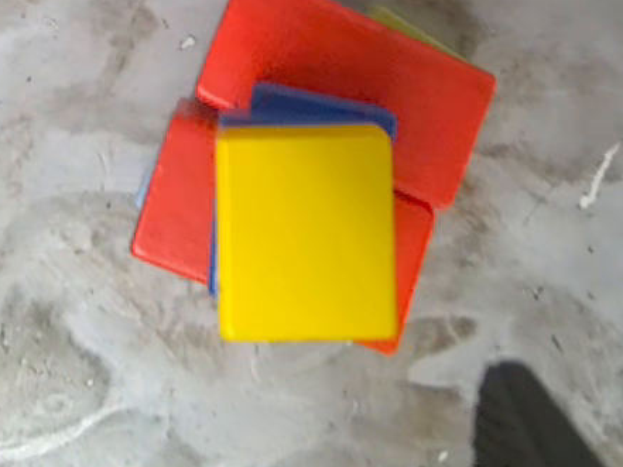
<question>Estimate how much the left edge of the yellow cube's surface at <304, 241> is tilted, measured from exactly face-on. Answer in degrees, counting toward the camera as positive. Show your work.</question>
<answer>Normal (right, down, forward): x=0.06, y=0.22, z=-0.97
Result: 3</answer>
